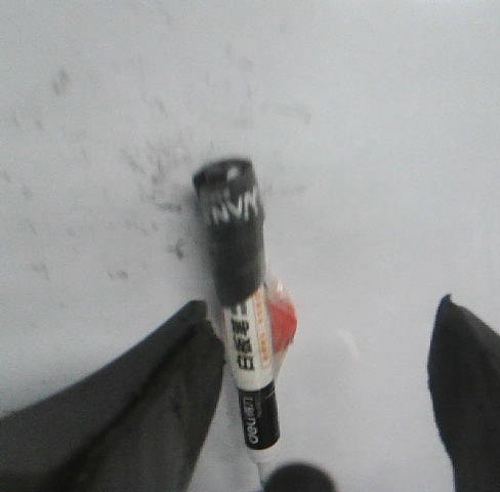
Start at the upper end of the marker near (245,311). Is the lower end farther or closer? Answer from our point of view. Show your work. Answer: Ends: lower (269,480); upper (222,159)
Axis, upper to lower (right, down, forward): x=0.12, y=0.89, z=0.43
Result: farther
